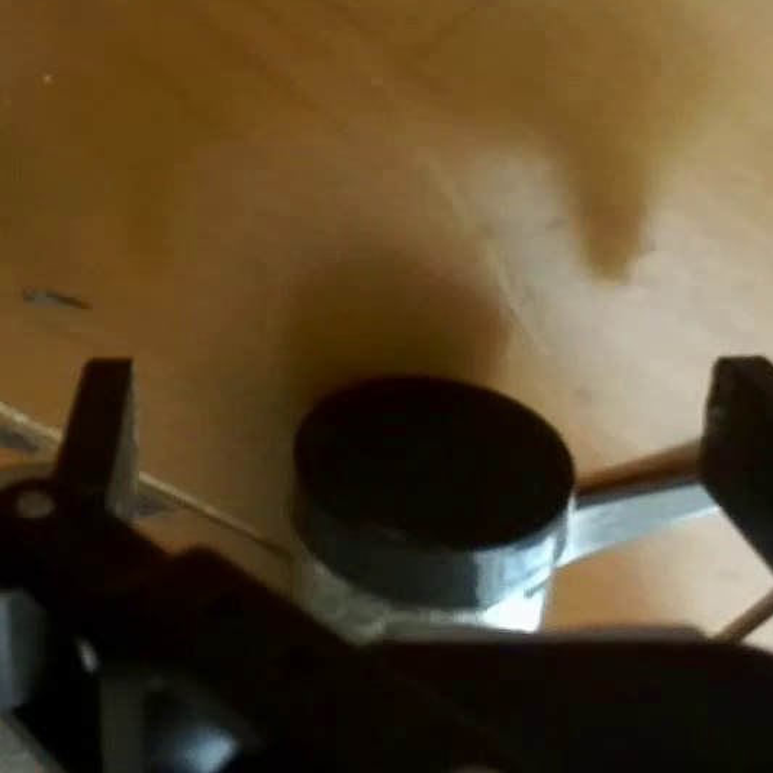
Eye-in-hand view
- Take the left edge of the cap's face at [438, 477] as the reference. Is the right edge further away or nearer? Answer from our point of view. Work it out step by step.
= Normal (right, down, forward): [0.08, -0.72, -0.69]
Result: further away
